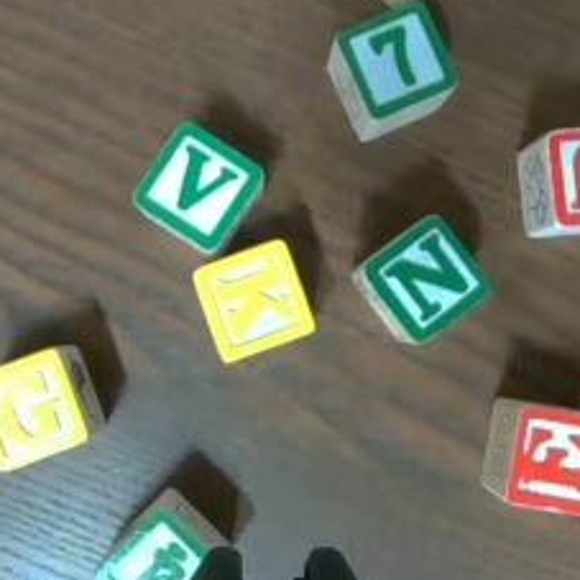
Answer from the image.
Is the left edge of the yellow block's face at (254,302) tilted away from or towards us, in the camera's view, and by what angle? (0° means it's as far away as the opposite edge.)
0 degrees
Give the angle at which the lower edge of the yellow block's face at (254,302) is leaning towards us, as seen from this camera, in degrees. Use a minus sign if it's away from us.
0
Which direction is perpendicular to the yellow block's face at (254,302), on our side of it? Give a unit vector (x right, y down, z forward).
[0.05, -0.02, -1.00]
